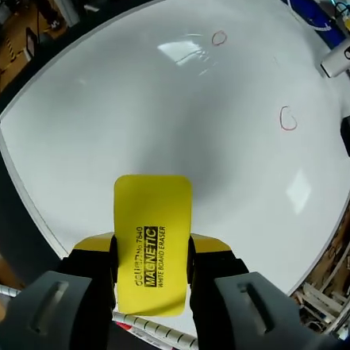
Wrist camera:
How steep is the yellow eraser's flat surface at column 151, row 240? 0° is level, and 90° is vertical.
8°

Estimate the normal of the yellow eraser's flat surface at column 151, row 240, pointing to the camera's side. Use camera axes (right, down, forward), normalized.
(0.15, -0.16, -0.98)

